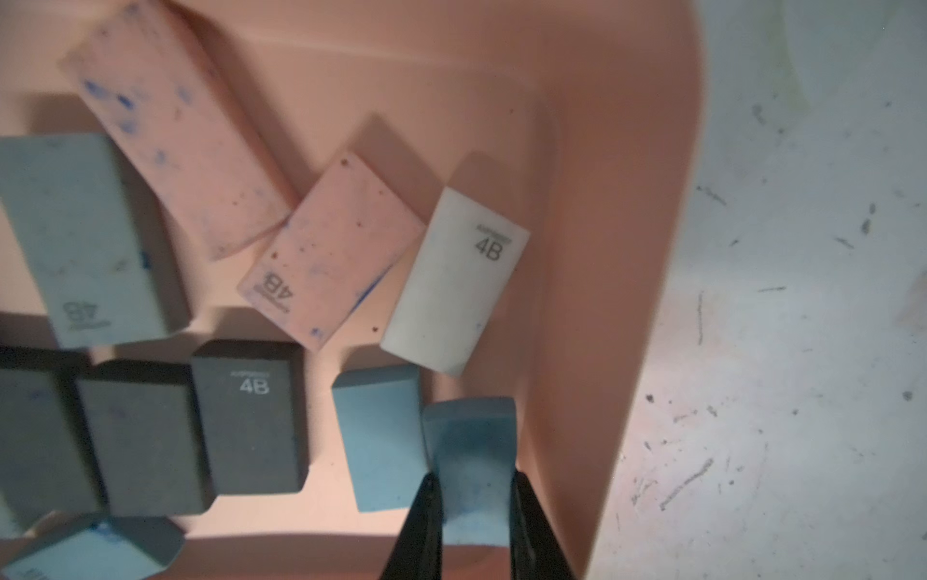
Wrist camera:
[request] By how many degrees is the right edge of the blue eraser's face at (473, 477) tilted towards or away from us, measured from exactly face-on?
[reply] away from us by 2°
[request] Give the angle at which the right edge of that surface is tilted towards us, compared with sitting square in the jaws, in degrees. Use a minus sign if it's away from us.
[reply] -1
